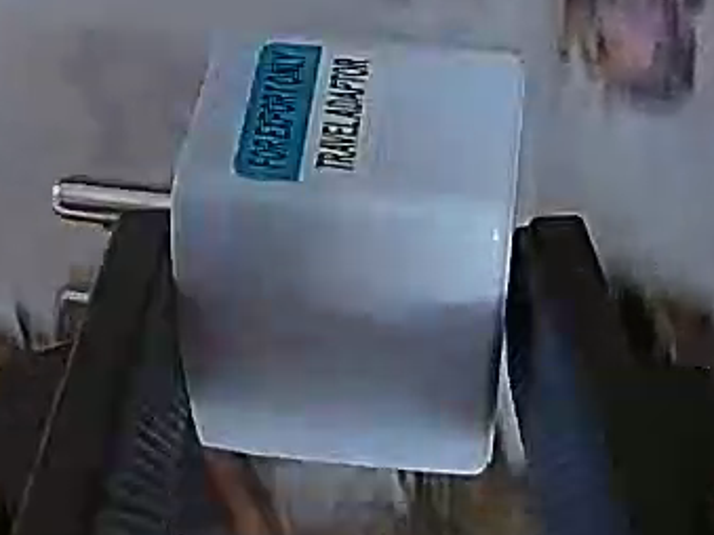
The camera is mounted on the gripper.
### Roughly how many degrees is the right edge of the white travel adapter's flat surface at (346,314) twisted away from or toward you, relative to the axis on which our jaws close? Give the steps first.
Normal (right, down, forward): x=-0.09, y=0.61, z=-0.79
Line between the fingertips: x=1.00, y=0.00, z=0.01
Result: 6° toward me

